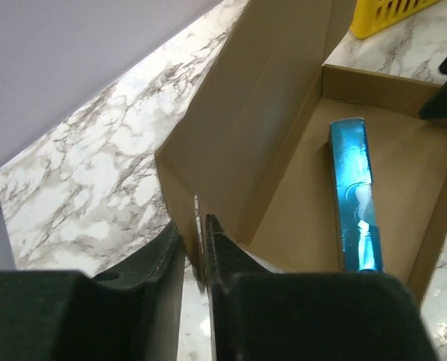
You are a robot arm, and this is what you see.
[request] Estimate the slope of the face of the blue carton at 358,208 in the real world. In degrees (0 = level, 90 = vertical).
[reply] 1°
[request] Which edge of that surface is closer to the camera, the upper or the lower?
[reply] lower
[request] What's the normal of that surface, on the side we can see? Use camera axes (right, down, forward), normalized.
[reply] [-0.23, -0.36, -0.90]
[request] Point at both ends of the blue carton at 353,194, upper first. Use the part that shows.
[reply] 346,119 and 361,271
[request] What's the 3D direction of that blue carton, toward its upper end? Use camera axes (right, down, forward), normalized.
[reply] [0.06, -0.93, 0.36]
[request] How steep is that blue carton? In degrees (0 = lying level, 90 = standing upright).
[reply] 1°
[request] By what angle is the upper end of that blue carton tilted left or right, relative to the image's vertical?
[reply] 6° left
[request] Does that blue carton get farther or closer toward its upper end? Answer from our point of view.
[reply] farther
